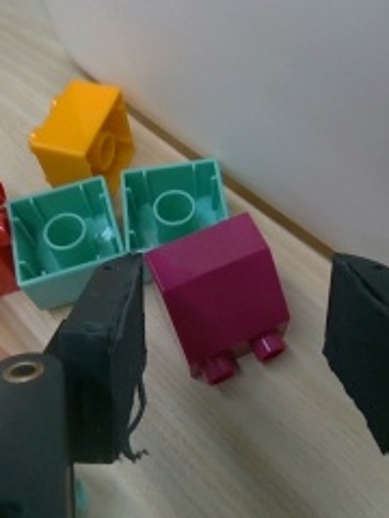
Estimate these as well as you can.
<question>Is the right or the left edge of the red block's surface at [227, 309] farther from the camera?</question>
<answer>right</answer>
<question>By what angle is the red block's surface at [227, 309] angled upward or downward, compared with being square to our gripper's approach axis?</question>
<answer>down by 2 degrees</answer>
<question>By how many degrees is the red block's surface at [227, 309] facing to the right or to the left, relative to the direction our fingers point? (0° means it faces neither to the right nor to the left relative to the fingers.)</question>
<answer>right by 14 degrees</answer>
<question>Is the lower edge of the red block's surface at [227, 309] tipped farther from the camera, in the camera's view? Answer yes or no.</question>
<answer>yes</answer>
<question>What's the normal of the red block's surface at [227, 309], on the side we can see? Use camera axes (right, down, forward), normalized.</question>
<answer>[0.24, 0.34, -0.91]</answer>
